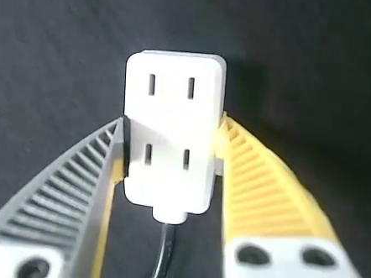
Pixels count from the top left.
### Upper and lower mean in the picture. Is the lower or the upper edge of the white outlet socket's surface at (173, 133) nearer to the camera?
The upper edge

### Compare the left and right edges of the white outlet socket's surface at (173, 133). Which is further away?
The left edge

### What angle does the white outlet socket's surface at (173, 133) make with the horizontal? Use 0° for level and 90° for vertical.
4°

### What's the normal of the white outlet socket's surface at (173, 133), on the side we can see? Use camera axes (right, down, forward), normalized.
x=-0.19, y=0.28, z=-0.94

